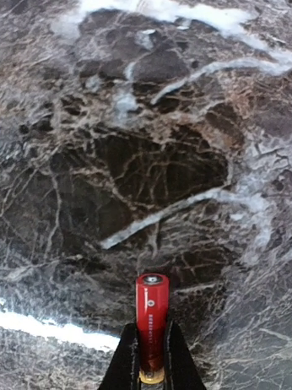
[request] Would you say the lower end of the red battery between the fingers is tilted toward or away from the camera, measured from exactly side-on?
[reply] Away.
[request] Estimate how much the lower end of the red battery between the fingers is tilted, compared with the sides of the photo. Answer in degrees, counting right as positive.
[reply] 1
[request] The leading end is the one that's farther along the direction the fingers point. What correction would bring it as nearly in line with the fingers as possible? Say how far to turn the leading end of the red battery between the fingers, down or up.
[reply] Turn it down by 69°.
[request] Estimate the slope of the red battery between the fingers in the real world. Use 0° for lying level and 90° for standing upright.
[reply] 5°.
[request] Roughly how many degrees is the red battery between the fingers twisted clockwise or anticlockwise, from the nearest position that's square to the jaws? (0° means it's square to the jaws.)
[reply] 0°.
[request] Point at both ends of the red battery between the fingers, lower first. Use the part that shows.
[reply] (152, 383) and (151, 273)
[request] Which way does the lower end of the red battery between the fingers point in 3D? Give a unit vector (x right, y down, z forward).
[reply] [0.01, 0.99, 0.10]
